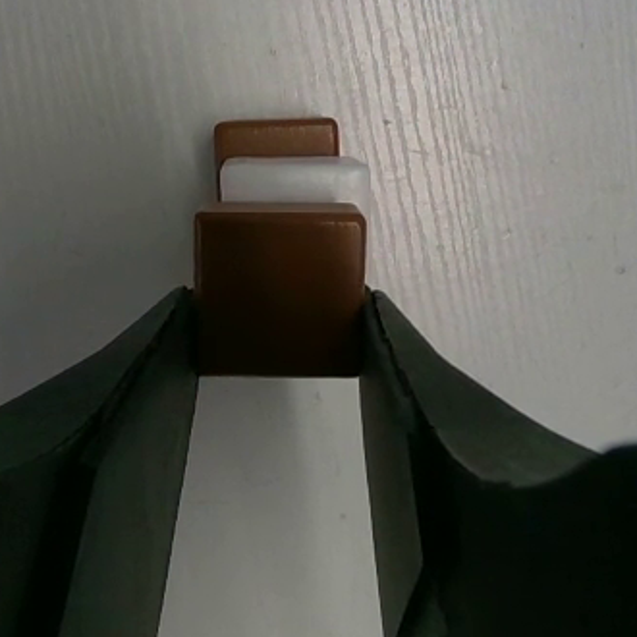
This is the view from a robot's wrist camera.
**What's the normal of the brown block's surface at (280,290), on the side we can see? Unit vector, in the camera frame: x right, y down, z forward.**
[-0.02, 0.25, -0.97]

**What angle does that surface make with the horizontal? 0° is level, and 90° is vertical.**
6 degrees

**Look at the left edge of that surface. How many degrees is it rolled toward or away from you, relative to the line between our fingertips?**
Away from me by 1 degree

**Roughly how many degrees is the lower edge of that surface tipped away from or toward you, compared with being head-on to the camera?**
Away from me by 13 degrees

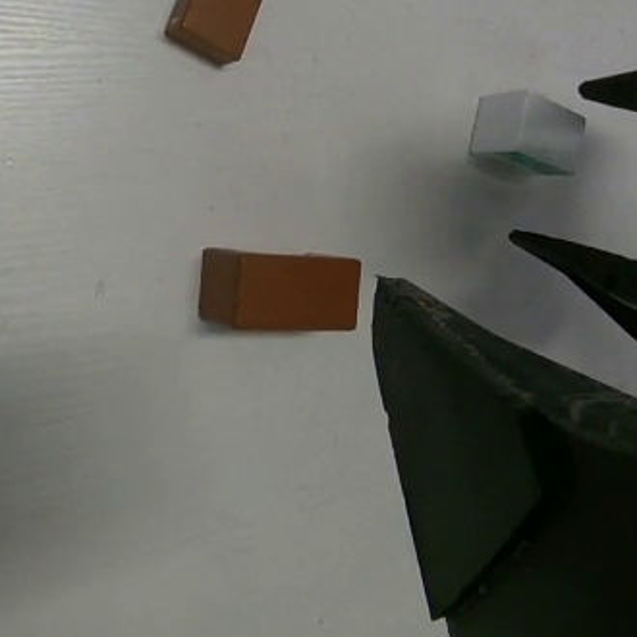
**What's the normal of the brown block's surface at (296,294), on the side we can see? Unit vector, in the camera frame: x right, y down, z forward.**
[0.59, 0.15, -0.79]

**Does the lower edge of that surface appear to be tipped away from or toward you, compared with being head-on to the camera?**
Away from me

